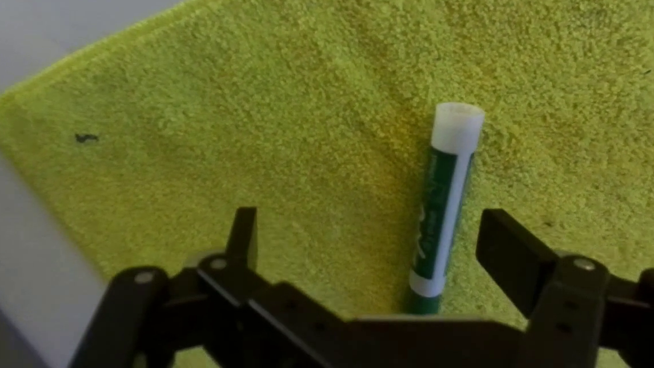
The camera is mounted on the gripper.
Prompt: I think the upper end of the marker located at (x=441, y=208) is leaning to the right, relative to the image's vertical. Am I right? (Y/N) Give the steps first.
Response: Ends: upper (x=463, y=103); lower (x=419, y=315)
Result: Y

